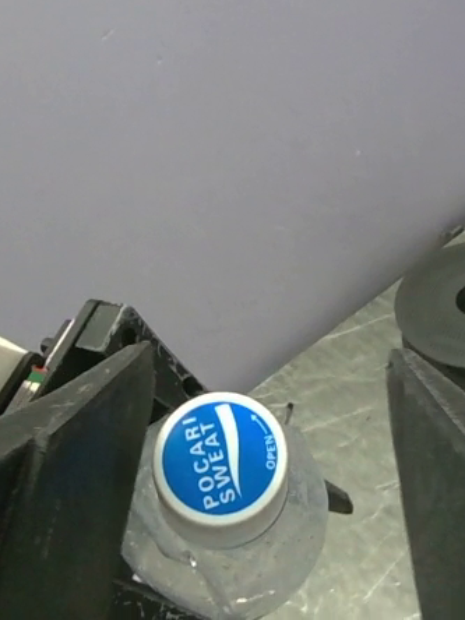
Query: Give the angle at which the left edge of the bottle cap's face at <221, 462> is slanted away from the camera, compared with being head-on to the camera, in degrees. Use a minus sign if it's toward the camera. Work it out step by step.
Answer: Normal (right, down, forward): [-0.01, -0.37, -0.93]
Result: 2
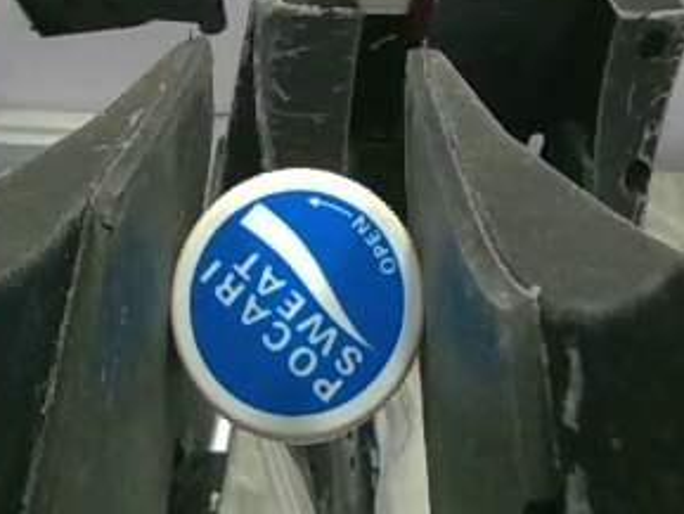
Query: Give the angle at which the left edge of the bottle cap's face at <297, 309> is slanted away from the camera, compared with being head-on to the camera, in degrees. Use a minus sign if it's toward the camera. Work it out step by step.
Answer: Normal (right, down, forward): [-0.02, 0.02, -1.00]
Result: 4
